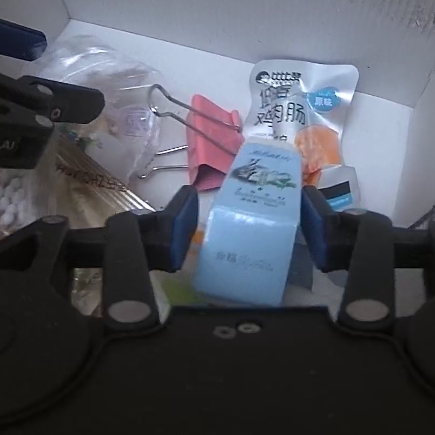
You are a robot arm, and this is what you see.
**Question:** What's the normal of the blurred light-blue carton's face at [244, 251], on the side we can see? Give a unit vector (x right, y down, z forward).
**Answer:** [-0.16, -0.02, -0.99]

